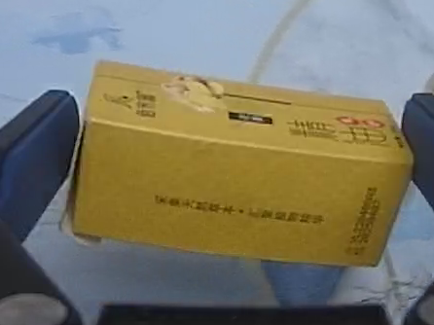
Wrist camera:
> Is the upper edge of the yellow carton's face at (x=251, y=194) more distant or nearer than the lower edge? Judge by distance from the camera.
nearer
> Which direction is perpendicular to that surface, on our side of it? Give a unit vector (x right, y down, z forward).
[0.05, 0.51, -0.86]
